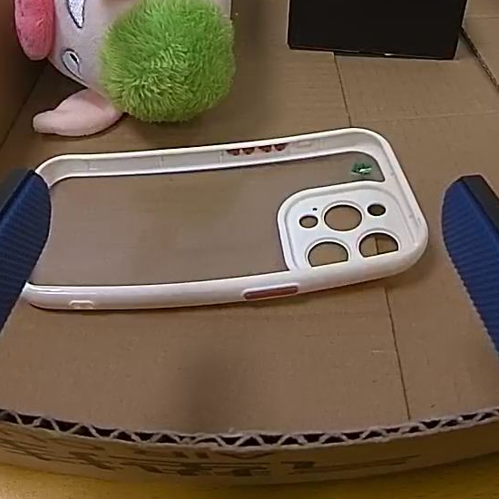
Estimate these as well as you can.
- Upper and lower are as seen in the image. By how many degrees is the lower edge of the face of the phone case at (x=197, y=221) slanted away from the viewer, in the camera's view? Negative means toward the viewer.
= -41
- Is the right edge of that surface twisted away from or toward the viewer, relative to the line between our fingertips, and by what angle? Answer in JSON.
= {"direction": "toward", "degrees": 2}
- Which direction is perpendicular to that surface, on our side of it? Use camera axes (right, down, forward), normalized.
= x=-0.02, y=-0.62, z=-0.78
